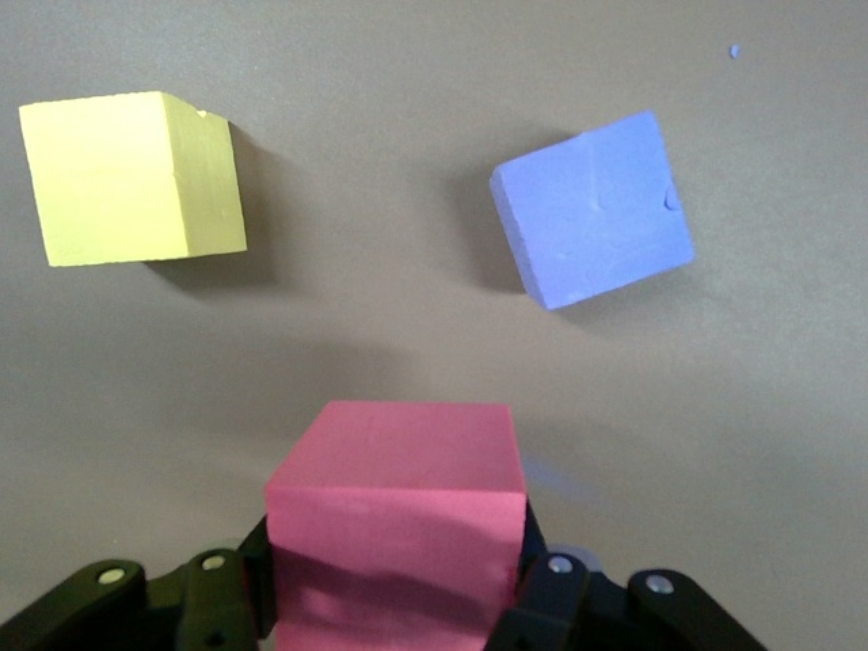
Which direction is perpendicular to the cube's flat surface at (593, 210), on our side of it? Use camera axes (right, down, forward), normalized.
x=-0.04, y=0.17, z=-0.99

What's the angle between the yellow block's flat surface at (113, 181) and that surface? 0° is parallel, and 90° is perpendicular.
1°

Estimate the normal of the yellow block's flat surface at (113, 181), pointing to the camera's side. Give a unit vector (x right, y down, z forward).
x=-0.06, y=0.18, z=-0.98

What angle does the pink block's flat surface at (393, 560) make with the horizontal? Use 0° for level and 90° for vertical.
2°

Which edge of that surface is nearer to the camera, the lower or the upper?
upper

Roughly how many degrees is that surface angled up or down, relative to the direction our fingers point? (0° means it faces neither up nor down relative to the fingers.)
down by 7°

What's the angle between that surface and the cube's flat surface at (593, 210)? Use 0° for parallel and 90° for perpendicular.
3°

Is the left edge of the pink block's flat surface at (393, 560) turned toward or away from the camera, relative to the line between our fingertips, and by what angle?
away by 4°

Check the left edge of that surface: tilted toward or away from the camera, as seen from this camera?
away

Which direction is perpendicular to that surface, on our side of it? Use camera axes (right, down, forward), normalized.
x=-0.07, y=0.19, z=-0.98

